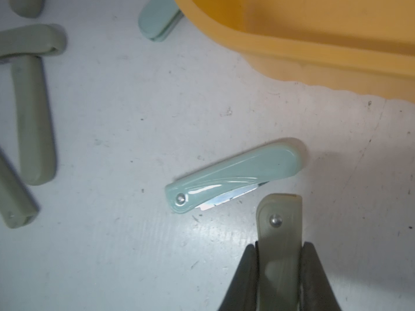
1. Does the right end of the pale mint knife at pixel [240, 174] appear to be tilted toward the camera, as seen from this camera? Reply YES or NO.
YES
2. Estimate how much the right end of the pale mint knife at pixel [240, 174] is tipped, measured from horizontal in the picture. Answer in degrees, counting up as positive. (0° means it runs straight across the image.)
23
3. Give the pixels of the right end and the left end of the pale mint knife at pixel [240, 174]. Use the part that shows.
[304, 146] and [168, 205]
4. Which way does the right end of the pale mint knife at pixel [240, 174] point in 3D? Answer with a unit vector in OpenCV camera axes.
(0.83, -0.37, -0.42)
